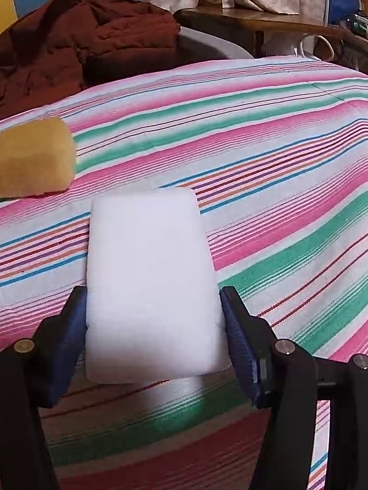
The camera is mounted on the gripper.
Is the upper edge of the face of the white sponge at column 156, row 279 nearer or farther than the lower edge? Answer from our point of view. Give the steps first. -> Normal (right, down, forward): x=0.06, y=-0.56, z=-0.83
Result: farther
